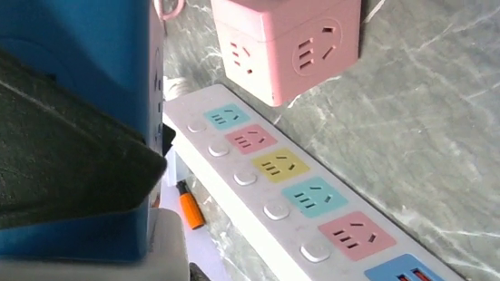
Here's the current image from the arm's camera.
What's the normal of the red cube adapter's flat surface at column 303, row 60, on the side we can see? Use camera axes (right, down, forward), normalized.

[0.55, 0.46, -0.70]

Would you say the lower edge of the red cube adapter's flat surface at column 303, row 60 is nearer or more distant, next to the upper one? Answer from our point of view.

more distant

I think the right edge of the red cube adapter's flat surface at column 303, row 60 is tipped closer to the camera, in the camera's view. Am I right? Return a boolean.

false

